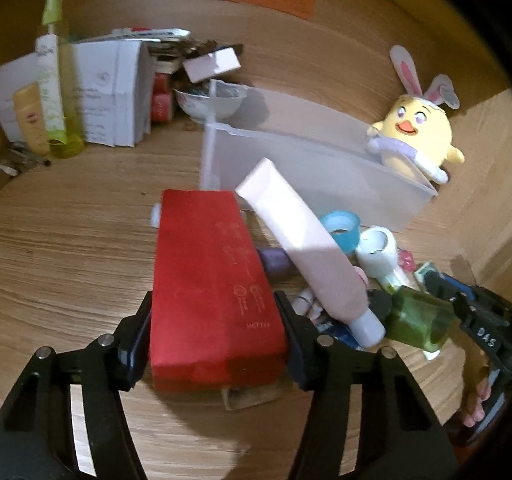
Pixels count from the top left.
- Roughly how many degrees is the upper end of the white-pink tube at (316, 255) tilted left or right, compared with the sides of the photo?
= 36 degrees left
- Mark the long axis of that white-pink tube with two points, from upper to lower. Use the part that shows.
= (248, 171) and (374, 345)
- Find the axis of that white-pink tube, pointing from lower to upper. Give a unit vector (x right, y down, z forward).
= [-0.58, -0.79, 0.20]
